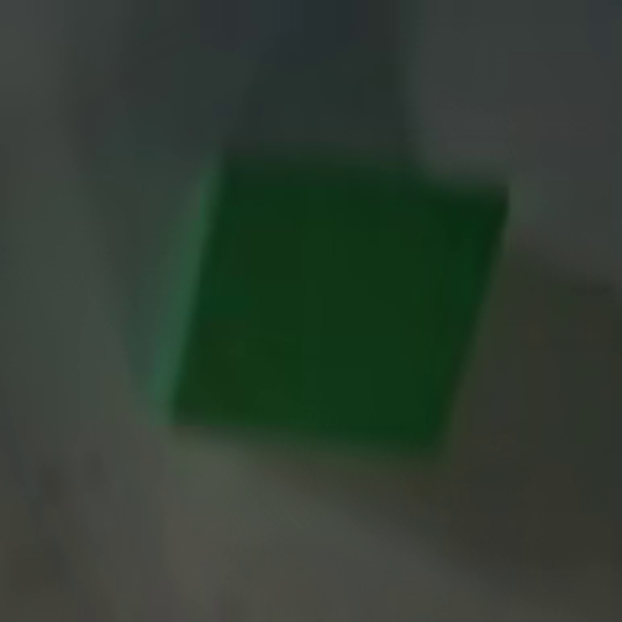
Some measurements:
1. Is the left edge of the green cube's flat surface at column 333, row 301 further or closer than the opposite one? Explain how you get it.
Normal (right, down, forward): (0.19, 0.02, -0.98)
Result: closer
